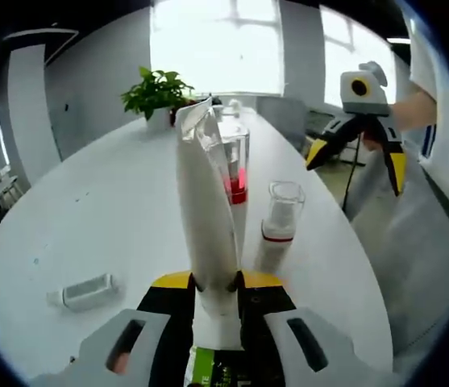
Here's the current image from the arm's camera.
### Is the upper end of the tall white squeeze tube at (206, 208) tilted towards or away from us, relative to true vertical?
Away from us.

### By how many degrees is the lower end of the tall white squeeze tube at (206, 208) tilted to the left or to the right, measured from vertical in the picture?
To the right by 7°.

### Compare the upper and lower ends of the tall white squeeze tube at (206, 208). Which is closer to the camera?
The upper end.

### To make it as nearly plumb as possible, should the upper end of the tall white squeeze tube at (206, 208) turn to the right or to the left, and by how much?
Turn it to the right by 1°.

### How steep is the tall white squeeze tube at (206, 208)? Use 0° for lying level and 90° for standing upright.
74°.

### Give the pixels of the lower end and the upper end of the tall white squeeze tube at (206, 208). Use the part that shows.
(219, 315) and (194, 100)

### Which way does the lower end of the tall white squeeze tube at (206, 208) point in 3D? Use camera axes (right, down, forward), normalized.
x=0.07, y=0.94, z=0.33

